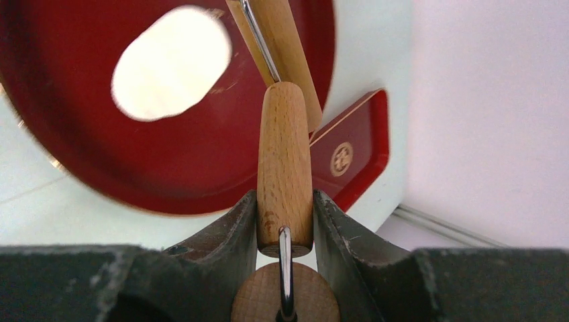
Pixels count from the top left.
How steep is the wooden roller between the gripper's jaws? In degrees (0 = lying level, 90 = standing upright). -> 38°
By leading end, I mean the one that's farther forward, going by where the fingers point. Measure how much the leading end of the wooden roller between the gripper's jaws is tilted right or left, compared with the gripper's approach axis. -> left by 2°
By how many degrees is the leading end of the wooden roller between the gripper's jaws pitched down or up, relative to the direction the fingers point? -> up by 8°
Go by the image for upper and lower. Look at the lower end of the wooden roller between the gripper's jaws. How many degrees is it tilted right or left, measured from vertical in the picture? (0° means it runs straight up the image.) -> right by 2°
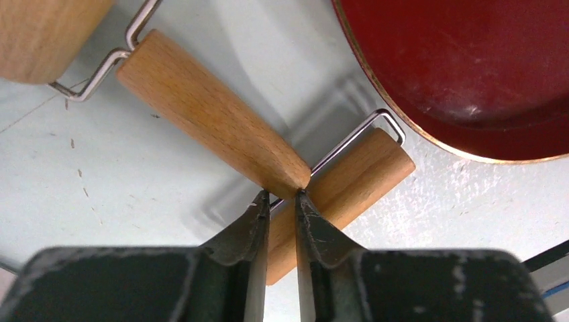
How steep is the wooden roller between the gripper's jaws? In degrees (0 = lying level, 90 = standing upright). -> 0°
